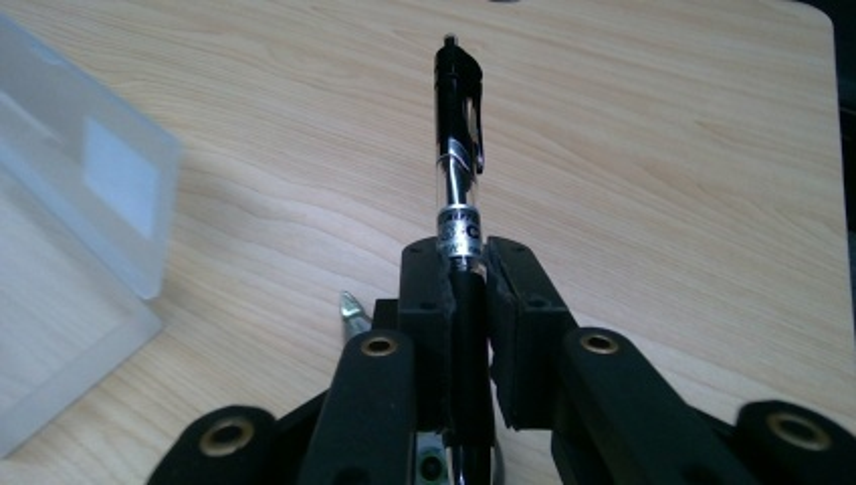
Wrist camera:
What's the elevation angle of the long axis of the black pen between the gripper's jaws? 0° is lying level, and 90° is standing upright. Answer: 11 degrees
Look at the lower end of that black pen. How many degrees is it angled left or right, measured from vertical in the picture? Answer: Right by 3 degrees
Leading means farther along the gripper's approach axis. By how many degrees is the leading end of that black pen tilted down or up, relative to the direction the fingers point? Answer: Up by 49 degrees
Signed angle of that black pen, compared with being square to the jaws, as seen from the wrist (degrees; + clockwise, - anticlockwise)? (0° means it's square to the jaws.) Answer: -1
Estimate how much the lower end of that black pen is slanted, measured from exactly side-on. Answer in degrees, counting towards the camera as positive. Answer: 27
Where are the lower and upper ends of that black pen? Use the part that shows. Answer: (474, 484) and (452, 35)
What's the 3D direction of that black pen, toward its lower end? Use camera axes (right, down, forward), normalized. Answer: [0.01, 0.92, -0.40]
